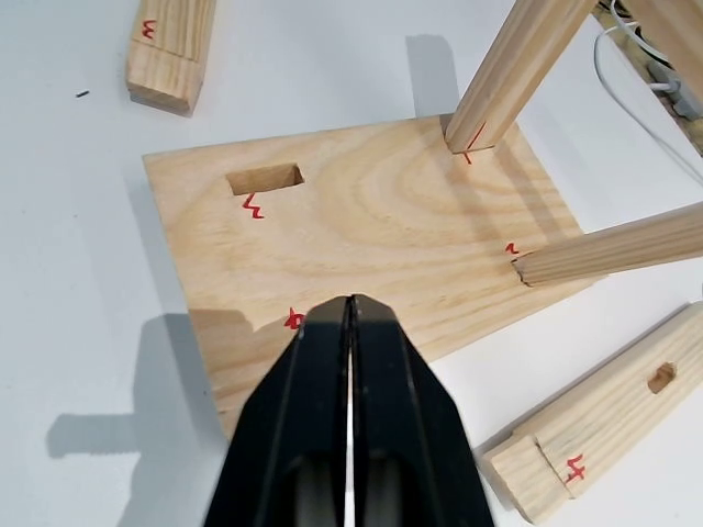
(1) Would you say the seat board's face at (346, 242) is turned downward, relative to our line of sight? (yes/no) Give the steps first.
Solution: Normal (right, down, forward): x=0.27, y=-0.37, z=-0.89
Result: No
